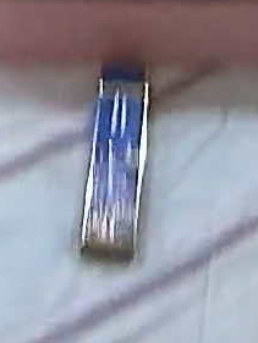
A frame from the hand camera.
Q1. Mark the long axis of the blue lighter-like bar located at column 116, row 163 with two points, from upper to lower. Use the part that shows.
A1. column 125, row 62 and column 105, row 262

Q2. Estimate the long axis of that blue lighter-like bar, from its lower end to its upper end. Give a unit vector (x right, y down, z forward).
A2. [0.07, -0.92, 0.39]

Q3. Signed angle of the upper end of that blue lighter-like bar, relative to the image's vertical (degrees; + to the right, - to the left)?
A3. 6

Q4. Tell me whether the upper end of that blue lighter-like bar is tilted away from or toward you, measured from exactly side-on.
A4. Away from me

